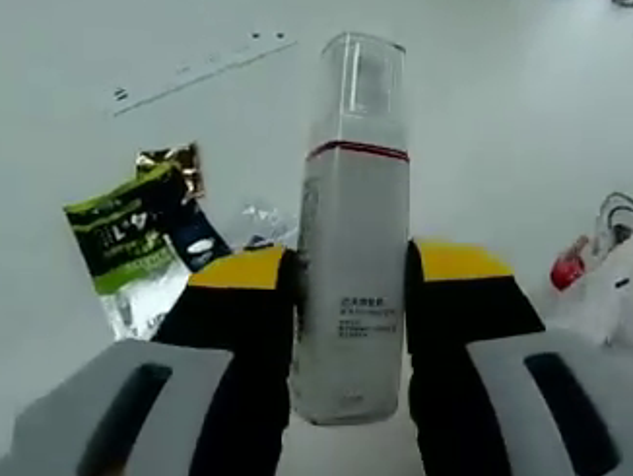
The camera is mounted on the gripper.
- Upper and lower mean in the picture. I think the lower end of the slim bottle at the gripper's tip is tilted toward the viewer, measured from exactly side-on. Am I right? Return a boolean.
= true
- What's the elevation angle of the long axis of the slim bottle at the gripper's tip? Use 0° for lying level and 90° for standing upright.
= 25°
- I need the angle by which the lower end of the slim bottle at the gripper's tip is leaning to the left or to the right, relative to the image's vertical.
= 3° to the left
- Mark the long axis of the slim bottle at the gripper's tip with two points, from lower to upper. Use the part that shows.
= x=342, y=426 and x=364, y=34
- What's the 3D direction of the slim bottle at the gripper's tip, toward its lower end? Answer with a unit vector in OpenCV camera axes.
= [-0.08, 0.99, -0.09]
